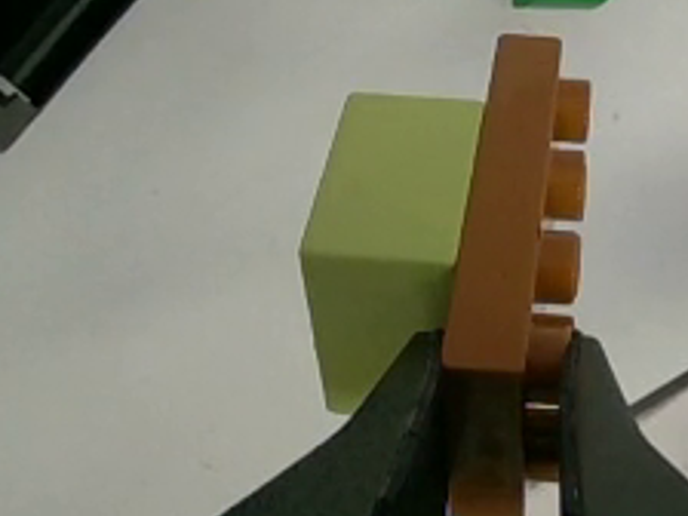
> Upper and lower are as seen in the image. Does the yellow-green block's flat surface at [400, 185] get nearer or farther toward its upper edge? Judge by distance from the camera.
farther
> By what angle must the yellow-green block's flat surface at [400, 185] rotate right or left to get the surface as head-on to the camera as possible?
turn it 8° right
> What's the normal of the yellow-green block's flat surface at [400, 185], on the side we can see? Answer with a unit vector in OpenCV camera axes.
(-0.13, -0.69, -0.72)
